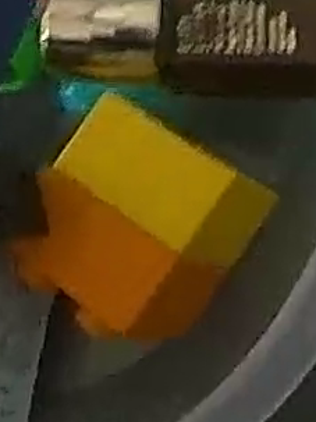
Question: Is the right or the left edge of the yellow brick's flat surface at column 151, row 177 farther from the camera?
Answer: The left edge.

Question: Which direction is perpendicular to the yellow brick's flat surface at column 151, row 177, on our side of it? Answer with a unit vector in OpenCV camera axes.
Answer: [-0.35, -0.12, -0.93]

